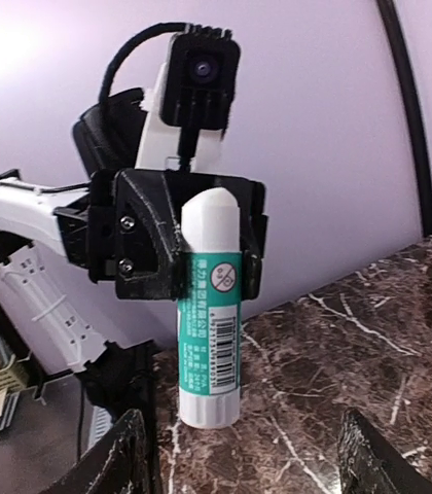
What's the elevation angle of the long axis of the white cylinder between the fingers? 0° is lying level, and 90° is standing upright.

59°

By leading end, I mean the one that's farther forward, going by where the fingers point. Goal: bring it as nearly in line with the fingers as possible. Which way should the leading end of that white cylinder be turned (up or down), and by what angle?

Turn it 64° down

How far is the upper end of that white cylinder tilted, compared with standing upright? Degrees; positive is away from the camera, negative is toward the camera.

20

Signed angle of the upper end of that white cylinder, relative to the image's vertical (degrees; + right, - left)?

2

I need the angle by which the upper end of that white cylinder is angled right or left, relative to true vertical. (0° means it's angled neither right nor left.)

26° right

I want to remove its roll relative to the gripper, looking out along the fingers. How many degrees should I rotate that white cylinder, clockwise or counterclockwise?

Turn it 3° counterclockwise

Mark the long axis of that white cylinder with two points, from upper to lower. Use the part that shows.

x=215, y=187 and x=208, y=427

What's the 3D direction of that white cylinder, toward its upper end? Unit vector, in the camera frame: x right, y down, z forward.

(0.04, -1.00, 0.01)

